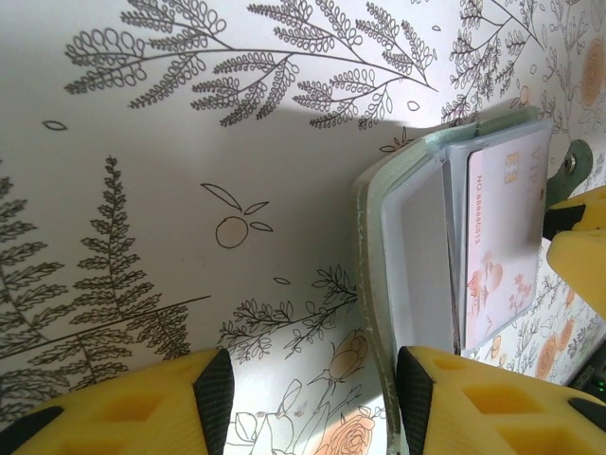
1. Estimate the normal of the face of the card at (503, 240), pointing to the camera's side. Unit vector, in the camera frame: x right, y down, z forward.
[0.55, 0.22, -0.80]
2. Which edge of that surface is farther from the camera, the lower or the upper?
the lower edge
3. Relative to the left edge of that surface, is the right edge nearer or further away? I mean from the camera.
further away
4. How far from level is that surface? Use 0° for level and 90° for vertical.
5 deg
